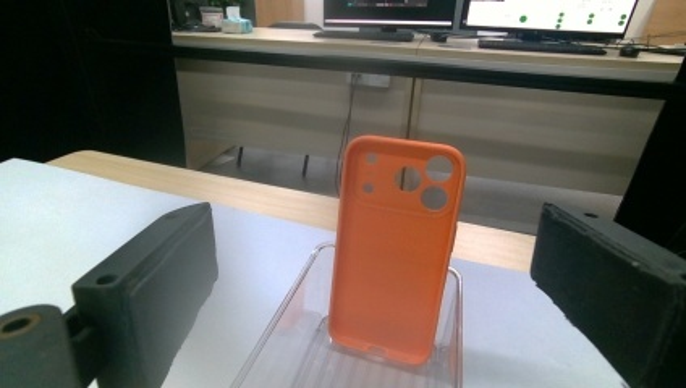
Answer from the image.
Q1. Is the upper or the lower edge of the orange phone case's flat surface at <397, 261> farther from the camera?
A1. The lower edge

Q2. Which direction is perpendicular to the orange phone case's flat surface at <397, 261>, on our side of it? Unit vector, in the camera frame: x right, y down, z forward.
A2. x=-0.26, y=0.22, z=-0.94

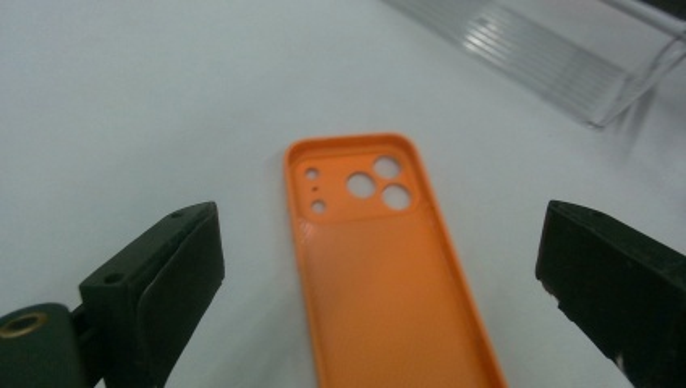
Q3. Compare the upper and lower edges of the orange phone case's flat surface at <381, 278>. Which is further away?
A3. The upper edge

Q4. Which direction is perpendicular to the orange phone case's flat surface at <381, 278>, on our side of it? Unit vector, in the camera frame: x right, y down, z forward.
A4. x=0.15, y=-0.50, z=-0.85

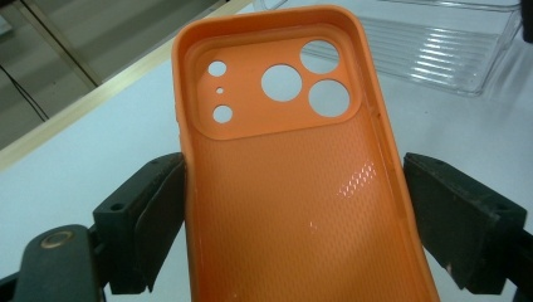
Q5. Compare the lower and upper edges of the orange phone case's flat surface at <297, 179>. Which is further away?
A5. The upper edge

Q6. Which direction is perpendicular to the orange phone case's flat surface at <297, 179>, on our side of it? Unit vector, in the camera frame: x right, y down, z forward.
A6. x=-0.02, y=-0.25, z=-0.97

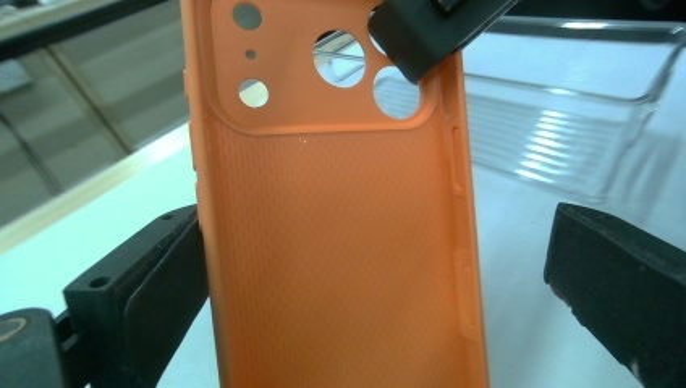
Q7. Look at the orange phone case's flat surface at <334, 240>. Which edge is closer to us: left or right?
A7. The left edge

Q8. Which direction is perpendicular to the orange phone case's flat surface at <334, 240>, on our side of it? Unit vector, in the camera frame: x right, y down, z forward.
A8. x=0.21, y=0.01, z=-0.98

